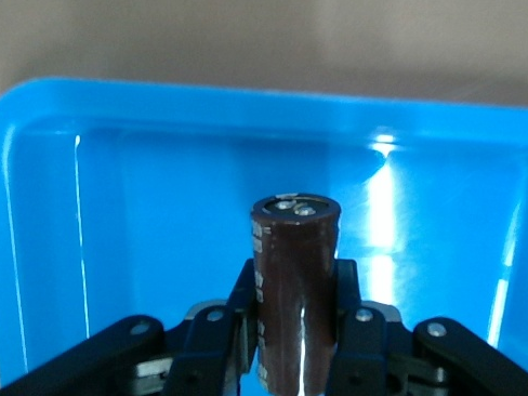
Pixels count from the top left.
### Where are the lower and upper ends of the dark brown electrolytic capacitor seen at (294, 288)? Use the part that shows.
(295, 395) and (294, 194)

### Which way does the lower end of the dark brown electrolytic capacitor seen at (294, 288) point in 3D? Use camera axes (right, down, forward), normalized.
[0.02, 0.98, 0.21]

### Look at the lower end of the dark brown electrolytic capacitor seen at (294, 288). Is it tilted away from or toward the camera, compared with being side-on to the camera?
Away from the camera.

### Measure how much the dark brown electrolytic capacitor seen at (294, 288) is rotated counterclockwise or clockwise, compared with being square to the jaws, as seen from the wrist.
Clockwise by 1°.

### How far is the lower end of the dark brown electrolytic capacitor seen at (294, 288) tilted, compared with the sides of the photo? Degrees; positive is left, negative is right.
0

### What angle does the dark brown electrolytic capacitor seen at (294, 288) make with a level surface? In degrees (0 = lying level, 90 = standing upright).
8°.

